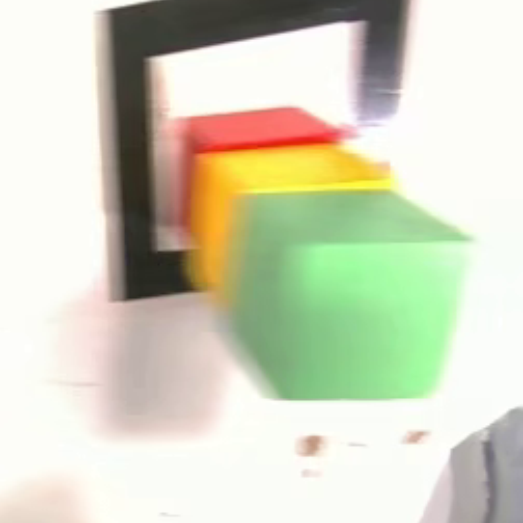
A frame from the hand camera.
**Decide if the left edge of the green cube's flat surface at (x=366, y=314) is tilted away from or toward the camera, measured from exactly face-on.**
toward the camera

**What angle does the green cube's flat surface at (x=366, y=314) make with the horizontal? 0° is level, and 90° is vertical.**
10 degrees

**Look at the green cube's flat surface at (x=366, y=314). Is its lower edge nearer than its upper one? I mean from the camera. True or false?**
false

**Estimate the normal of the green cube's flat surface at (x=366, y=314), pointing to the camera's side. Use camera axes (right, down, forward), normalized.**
[0.13, 0.38, -0.91]

